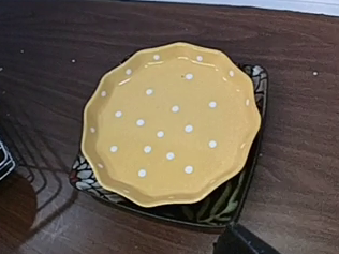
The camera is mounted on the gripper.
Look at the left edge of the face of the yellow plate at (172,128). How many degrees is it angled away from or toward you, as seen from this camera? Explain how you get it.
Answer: Normal (right, down, forward): (-0.19, -0.44, -0.88)
Result: 12 deg away
